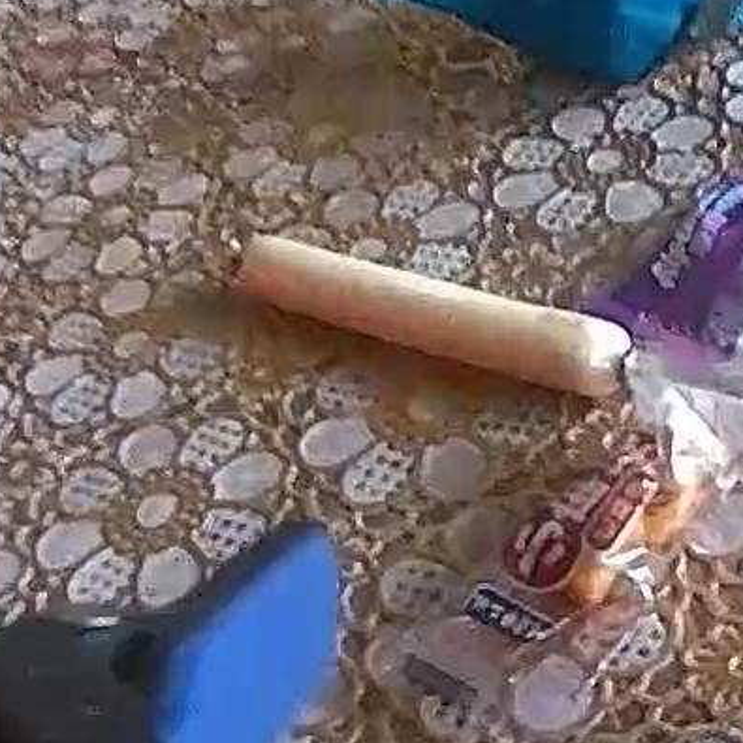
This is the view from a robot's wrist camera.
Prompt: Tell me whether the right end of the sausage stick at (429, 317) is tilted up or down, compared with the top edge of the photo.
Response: Down

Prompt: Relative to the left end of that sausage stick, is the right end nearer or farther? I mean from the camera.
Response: Nearer

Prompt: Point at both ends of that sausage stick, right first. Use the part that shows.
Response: (624, 372) and (235, 260)

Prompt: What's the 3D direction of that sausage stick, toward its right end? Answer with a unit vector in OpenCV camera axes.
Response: x=0.75, y=0.24, z=-0.62

